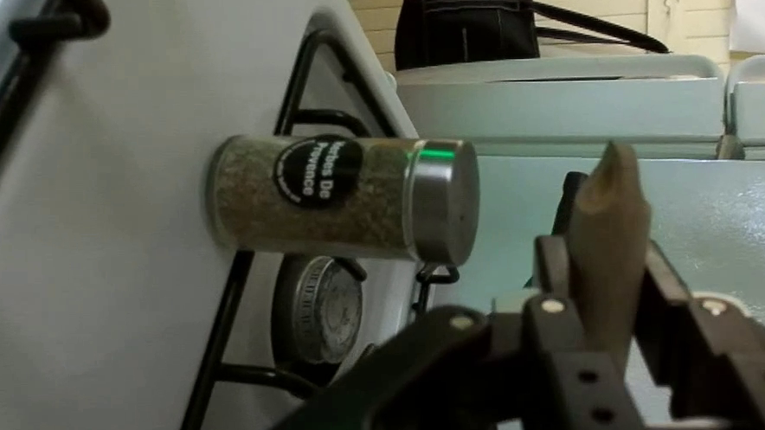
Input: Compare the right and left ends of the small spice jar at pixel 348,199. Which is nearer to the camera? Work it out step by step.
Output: Ends: left 207,187; right 478,210
Axis, right to left (right, down, forward): x=-0.93, y=-0.09, z=0.35
Result: right
